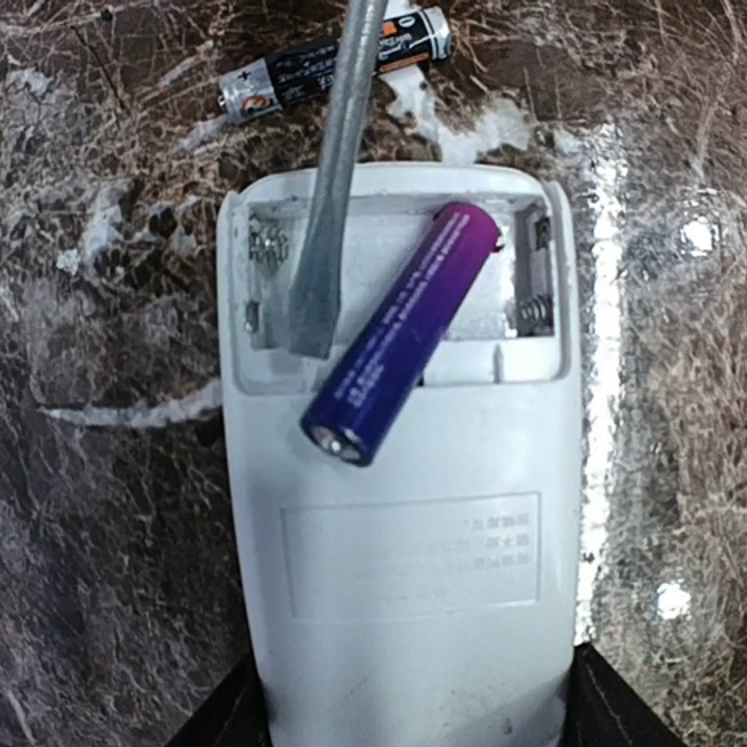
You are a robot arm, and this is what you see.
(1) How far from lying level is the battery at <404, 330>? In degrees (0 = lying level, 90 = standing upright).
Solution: 14°
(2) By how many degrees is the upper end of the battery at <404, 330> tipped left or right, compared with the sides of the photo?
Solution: right by 32°
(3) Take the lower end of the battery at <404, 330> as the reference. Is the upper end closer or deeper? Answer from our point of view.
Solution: deeper
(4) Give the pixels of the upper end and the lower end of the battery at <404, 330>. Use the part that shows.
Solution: <480, 208> and <329, 454>
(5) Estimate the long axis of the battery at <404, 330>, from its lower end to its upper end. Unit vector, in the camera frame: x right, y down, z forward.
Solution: (0.52, -0.84, 0.17)
